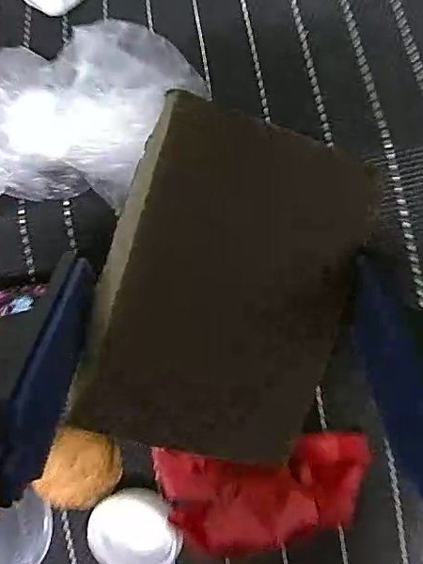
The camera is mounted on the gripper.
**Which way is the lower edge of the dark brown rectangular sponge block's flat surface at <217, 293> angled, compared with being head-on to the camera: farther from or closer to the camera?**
farther

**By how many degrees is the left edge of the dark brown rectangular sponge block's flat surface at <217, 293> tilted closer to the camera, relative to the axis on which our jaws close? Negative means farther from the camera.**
14

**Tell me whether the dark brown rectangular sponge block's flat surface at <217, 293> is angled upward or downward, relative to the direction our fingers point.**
up

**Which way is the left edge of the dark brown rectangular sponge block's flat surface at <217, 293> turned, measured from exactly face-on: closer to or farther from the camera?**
closer

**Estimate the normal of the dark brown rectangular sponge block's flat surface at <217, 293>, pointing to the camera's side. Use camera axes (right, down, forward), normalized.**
[0.24, 0.21, -0.95]

